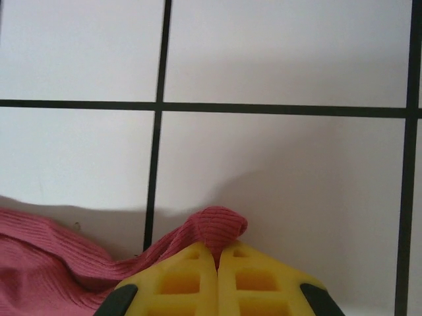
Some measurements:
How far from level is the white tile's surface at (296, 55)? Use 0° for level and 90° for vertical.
0 degrees
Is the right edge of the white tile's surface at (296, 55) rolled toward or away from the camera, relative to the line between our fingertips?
toward
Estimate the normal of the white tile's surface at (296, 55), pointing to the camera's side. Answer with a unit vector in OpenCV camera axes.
x=-0.23, y=-0.06, z=-0.97
